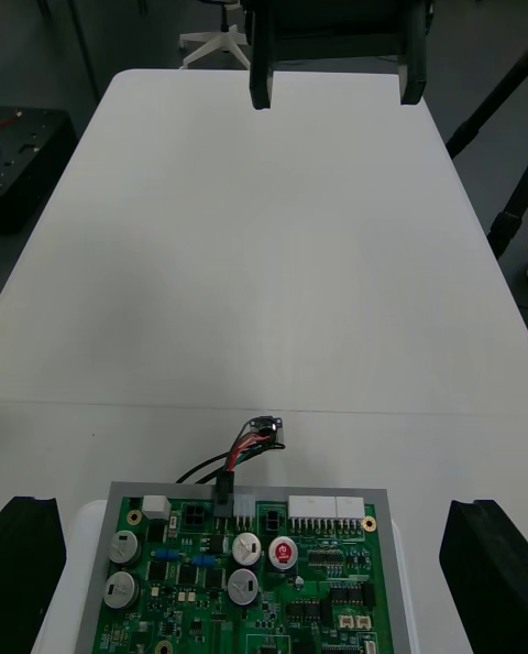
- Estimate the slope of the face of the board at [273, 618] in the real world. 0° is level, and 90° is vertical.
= 4 deg
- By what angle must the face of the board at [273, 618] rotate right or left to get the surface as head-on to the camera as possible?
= turn it 1 deg left
